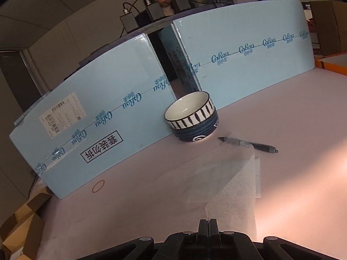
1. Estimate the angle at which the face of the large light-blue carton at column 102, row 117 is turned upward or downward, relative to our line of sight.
Down by 18 degrees
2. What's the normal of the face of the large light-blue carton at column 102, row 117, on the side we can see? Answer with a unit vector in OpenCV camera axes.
[0.17, 0.37, -0.92]
